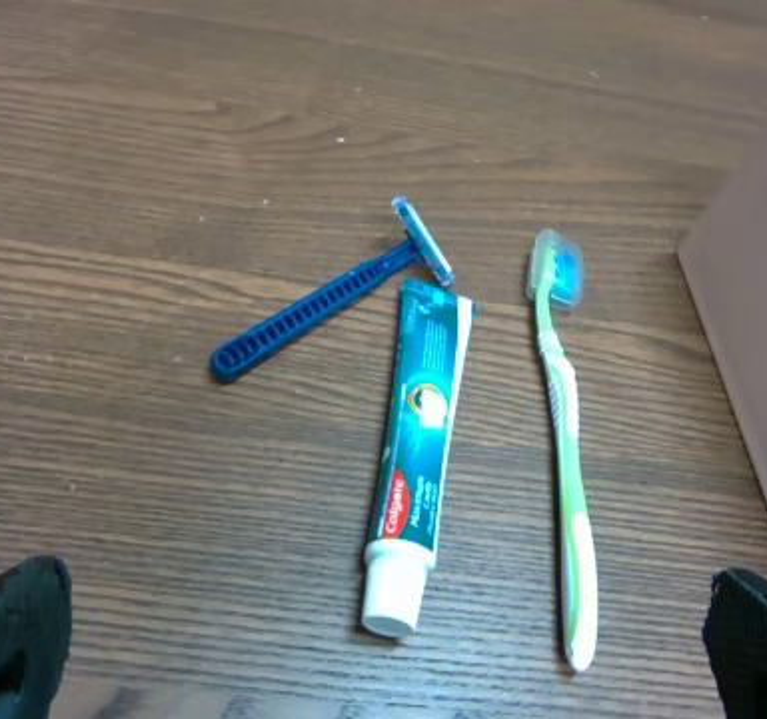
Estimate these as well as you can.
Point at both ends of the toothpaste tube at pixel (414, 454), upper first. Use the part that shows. (439, 283) and (388, 636)
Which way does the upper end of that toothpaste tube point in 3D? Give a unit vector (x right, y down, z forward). [0.15, -0.74, 0.66]
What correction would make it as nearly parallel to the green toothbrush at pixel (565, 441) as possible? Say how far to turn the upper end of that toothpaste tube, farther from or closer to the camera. turn it closer to the camera by 3°
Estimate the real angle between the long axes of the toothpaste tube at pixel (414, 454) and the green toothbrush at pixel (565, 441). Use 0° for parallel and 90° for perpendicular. 5°
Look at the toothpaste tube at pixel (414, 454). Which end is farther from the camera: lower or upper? upper
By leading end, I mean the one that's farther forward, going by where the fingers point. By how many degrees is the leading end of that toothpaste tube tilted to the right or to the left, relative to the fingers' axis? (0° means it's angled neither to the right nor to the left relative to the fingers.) right by 8°
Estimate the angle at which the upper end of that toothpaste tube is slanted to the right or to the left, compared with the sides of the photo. right by 8°
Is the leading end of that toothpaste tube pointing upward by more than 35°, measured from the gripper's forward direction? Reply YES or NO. NO
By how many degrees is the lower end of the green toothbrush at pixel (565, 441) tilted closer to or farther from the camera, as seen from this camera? closer by 35°
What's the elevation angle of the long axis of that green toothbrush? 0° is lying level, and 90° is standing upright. 0°
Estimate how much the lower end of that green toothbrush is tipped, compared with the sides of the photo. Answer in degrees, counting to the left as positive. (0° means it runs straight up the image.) -6
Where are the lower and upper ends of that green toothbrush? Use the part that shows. (588, 670) and (543, 230)
